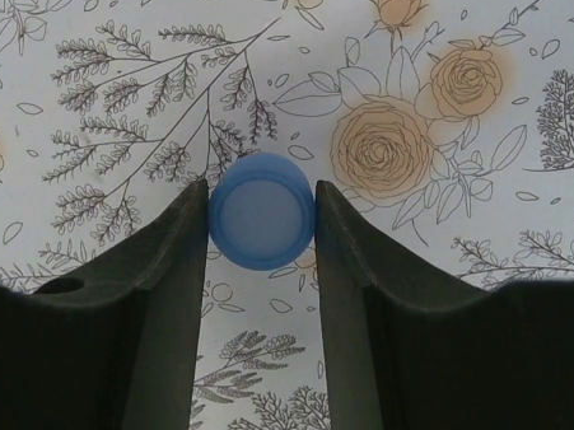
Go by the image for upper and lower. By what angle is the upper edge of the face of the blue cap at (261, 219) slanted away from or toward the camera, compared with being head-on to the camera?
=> Toward the camera by 6 deg
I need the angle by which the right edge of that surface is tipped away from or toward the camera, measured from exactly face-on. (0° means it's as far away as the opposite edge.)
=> Away from the camera by 3 deg
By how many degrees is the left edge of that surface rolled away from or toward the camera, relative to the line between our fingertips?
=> Toward the camera by 4 deg
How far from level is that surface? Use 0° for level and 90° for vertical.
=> 11 deg
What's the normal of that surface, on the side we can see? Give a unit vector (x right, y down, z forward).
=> x=0.10, y=0.09, z=-0.99
